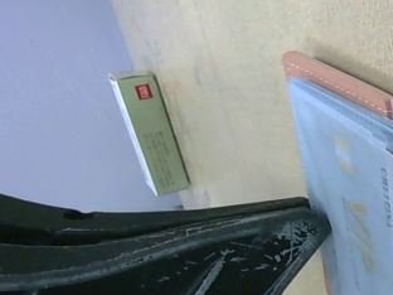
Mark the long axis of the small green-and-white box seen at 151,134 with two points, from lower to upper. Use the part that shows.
173,191 and 128,72

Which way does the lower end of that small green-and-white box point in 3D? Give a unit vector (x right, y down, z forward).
x=0.26, y=0.93, z=0.25

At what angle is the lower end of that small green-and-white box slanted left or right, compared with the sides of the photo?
21° right

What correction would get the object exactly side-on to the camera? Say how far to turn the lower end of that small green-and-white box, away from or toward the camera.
Turn it 12° toward the camera

